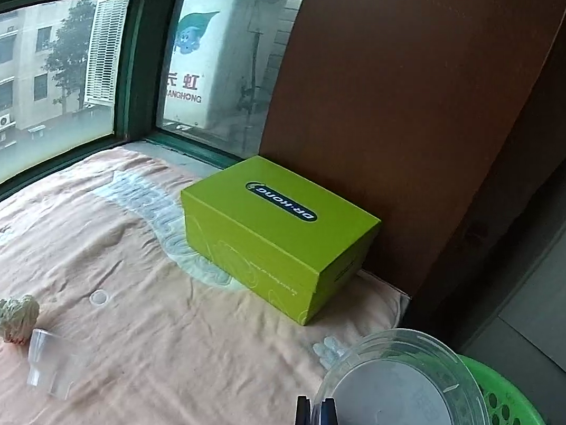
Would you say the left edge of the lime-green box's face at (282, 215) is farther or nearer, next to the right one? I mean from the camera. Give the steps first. Normal (right, down, forward): x=0.12, y=-0.81, z=-0.58
Result: nearer
